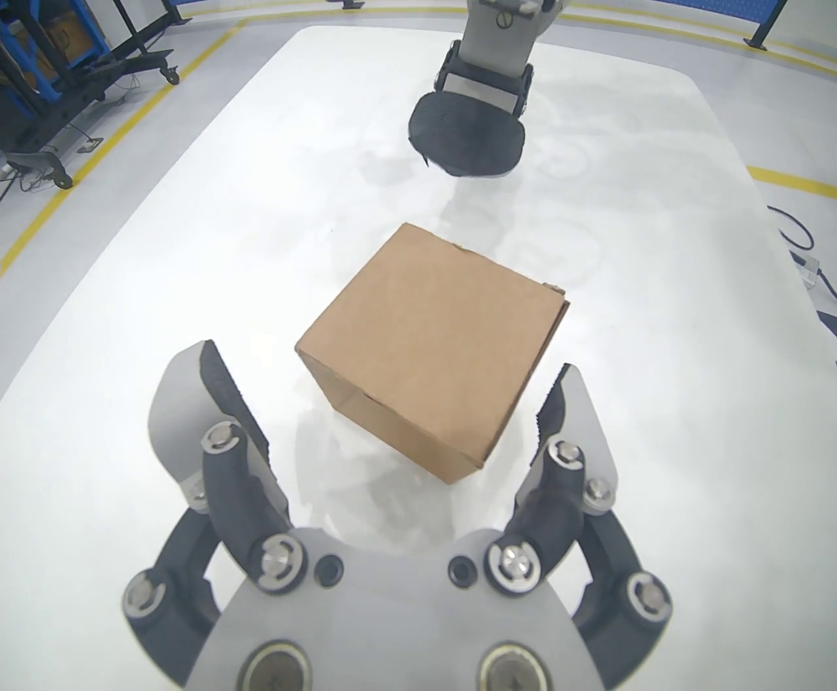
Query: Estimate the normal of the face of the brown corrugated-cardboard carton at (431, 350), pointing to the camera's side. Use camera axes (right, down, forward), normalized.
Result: x=0.05, y=-0.46, z=-0.89
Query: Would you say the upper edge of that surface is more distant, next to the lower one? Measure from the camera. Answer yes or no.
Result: Yes.
